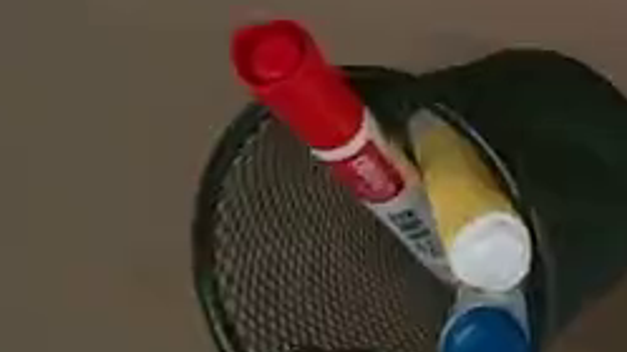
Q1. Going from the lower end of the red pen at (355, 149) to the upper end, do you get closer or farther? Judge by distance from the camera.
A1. closer

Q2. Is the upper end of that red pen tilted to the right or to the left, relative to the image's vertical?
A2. left

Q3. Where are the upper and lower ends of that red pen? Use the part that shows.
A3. (251, 20) and (456, 274)

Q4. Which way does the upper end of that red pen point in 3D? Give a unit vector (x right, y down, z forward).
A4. (-0.37, -0.40, -0.84)

